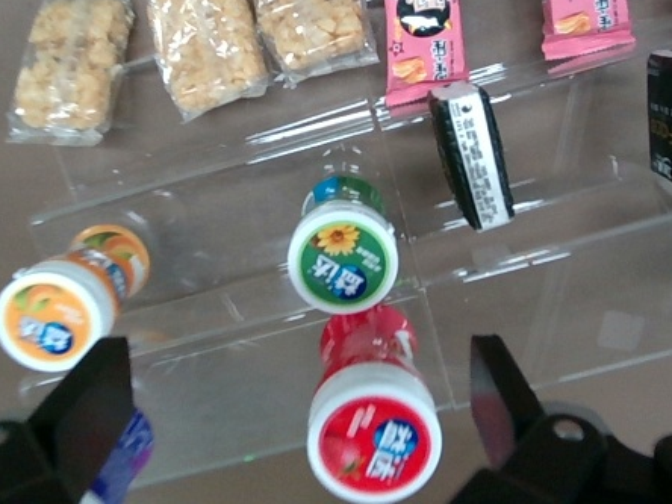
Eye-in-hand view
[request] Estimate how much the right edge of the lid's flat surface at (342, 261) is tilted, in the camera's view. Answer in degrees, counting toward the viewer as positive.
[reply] 0
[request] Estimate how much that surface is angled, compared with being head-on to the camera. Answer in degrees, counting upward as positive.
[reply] -21
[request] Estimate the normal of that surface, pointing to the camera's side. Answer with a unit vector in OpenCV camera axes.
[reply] x=-0.01, y=0.34, z=-0.94
